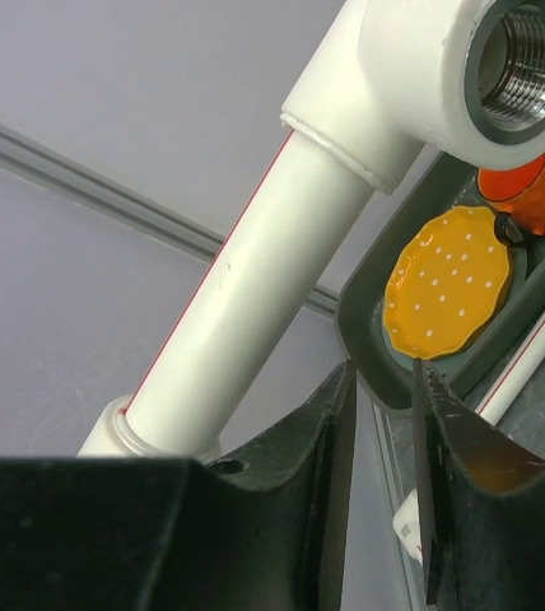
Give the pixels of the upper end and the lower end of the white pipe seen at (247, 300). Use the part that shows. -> (334, 155) and (153, 456)
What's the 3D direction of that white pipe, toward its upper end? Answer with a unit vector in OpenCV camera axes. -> x=0.49, y=-0.82, z=-0.28
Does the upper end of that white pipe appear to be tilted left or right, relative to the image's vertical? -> Right.
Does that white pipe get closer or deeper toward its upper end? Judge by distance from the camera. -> Closer.
